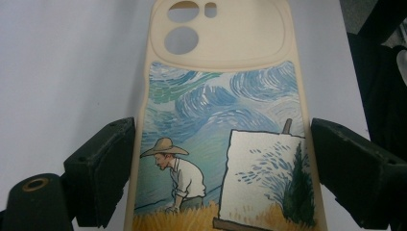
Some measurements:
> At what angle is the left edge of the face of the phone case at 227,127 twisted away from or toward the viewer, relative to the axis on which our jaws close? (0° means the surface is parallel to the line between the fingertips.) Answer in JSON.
{"direction": "none", "degrees": 0}
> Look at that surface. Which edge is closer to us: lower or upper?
Lower
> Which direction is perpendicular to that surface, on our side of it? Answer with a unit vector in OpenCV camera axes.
(0.00, -0.34, -0.94)
